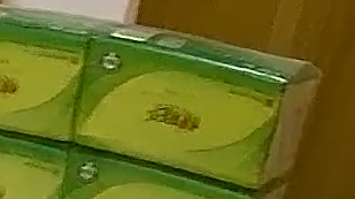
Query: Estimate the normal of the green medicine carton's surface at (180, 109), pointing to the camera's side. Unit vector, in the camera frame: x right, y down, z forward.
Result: x=-0.33, y=0.06, z=-0.94
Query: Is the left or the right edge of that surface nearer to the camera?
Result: the right edge
